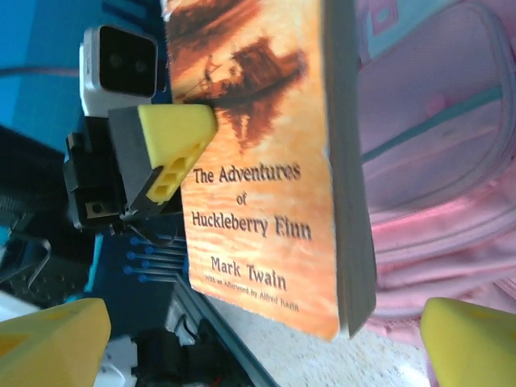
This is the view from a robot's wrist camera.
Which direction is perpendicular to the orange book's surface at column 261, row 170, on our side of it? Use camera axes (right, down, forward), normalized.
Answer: [-0.70, 0.09, -0.70]
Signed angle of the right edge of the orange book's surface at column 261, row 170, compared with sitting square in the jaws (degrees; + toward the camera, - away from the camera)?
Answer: 44
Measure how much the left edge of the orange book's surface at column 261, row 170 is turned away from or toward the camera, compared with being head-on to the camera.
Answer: 44 deg away from the camera.
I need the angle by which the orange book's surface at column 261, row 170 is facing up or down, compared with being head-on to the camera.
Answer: 3 deg down.
